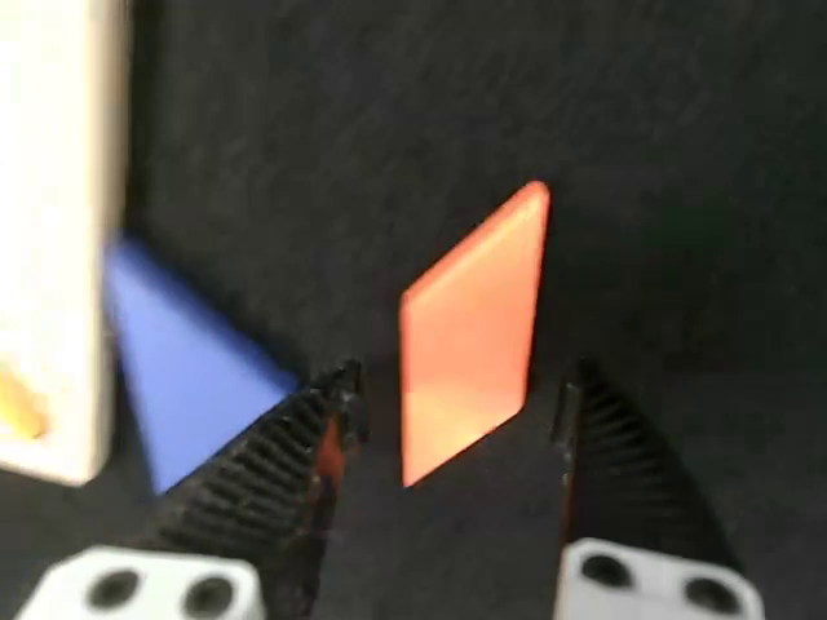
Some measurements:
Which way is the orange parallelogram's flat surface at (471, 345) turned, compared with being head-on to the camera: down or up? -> Down.
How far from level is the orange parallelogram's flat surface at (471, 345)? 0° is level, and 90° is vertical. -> 1 degree.
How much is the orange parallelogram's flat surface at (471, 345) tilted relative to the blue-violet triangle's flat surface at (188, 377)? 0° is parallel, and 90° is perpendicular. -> 4 degrees.
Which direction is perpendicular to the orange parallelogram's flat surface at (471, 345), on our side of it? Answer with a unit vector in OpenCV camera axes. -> x=-0.03, y=0.49, z=-0.87
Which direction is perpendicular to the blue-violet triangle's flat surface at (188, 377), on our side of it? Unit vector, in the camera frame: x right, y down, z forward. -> x=-0.08, y=0.47, z=-0.88
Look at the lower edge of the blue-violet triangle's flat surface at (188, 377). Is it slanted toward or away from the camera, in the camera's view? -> Away.
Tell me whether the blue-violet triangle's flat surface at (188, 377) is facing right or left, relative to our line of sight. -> Left.
